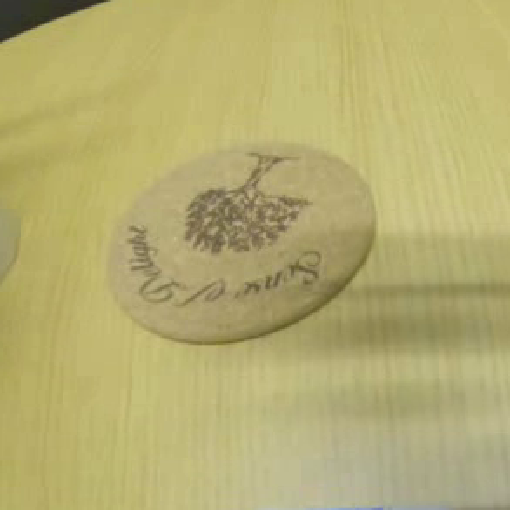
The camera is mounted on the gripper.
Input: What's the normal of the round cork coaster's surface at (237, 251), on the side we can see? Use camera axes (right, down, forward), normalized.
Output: x=-0.24, y=-0.59, z=-0.77
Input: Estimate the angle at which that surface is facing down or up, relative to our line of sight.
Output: 38 deg up.
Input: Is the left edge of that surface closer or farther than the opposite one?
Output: Farther.
